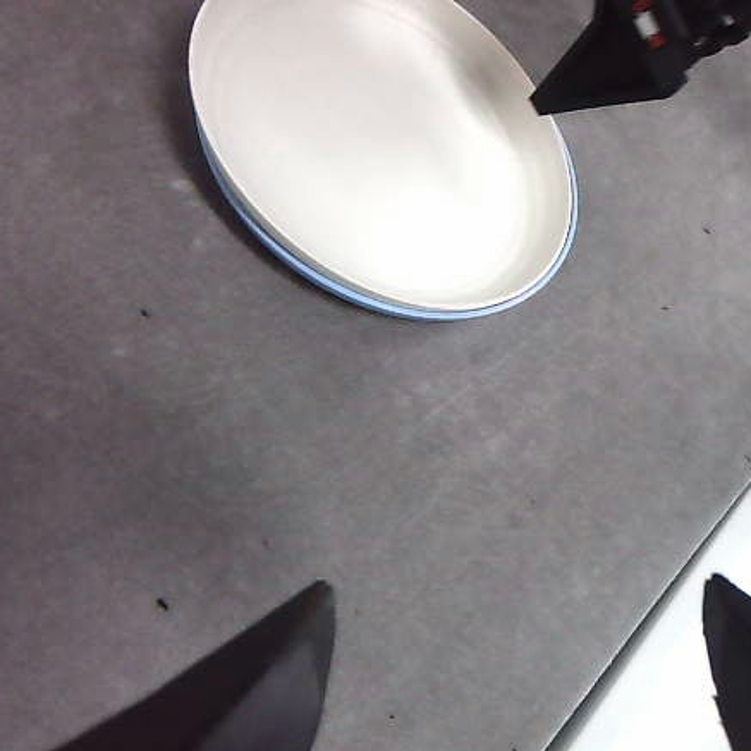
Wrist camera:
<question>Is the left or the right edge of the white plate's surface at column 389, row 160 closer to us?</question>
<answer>The left edge</answer>
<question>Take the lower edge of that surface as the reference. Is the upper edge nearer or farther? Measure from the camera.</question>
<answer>Farther</answer>
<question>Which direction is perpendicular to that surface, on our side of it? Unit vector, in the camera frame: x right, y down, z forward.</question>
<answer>(0.34, -0.39, -0.85)</answer>
